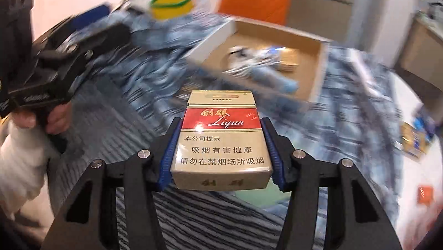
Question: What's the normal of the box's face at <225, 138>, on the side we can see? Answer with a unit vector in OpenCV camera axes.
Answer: [0.01, -0.72, -0.69]

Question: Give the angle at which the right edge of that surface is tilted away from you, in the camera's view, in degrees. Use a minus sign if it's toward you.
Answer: 2

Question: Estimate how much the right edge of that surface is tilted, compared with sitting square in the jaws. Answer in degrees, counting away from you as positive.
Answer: 1

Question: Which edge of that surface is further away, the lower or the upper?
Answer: upper

